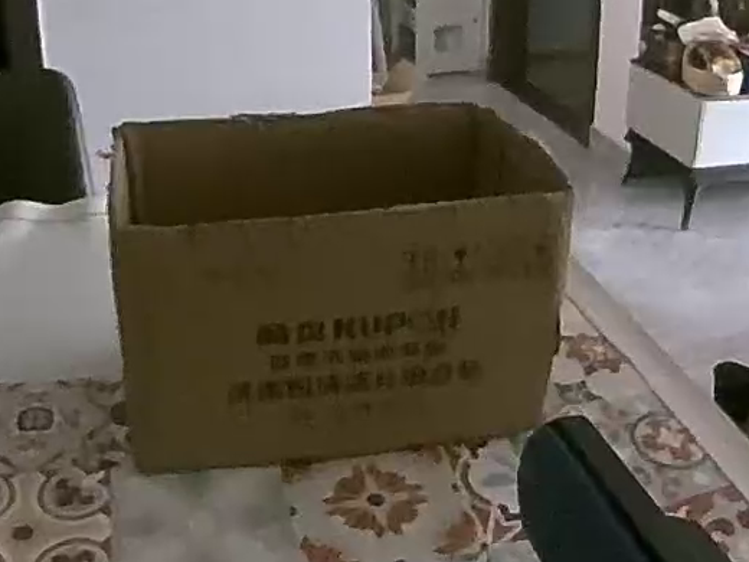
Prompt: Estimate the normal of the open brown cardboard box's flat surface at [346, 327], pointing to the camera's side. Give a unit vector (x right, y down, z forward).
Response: [0.22, 0.50, -0.84]

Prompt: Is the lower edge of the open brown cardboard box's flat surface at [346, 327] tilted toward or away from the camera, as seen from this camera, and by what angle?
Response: 34 deg away

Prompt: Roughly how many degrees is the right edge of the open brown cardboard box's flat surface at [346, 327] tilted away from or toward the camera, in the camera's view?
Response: 13 deg away

